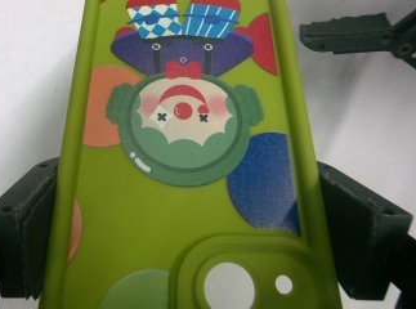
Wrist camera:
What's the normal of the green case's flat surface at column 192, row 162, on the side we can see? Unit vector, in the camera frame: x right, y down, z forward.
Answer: (0.15, -0.35, -0.93)
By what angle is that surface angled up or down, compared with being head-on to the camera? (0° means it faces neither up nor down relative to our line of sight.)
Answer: Up by 19 deg
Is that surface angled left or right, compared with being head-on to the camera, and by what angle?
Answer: Right by 6 deg
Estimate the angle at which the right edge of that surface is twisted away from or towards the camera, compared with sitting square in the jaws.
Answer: Towards the camera by 1 deg
